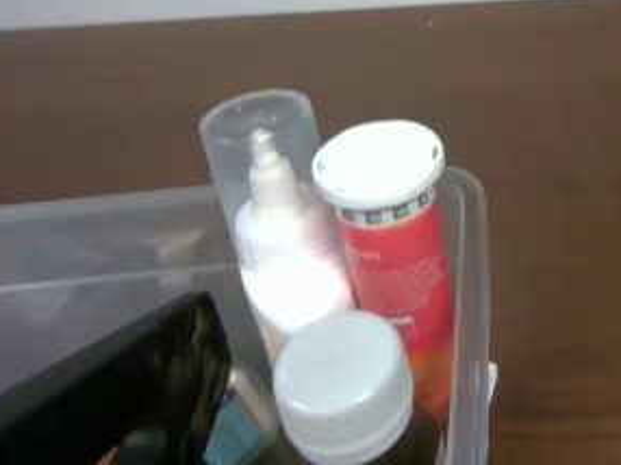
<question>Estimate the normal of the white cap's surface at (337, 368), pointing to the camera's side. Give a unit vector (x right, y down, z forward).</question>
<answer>[-0.24, -0.74, -0.62]</answer>
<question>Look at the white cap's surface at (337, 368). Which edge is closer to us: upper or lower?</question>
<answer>lower</answer>
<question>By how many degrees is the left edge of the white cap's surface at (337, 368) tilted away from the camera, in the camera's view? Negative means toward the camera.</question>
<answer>17</answer>
